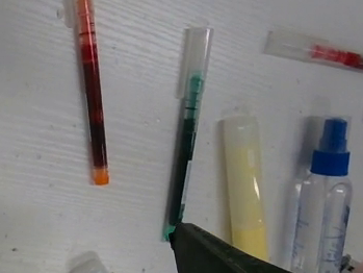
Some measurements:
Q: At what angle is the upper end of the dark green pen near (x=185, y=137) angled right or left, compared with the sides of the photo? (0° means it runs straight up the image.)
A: right by 7 degrees
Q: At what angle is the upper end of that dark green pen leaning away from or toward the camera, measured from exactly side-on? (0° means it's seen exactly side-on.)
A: toward by 3 degrees
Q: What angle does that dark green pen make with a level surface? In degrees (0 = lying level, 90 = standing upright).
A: 2 degrees
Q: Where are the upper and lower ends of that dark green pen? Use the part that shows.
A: (x=199, y=27) and (x=172, y=241)
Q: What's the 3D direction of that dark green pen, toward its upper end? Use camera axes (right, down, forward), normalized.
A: x=0.10, y=-0.99, z=-0.05
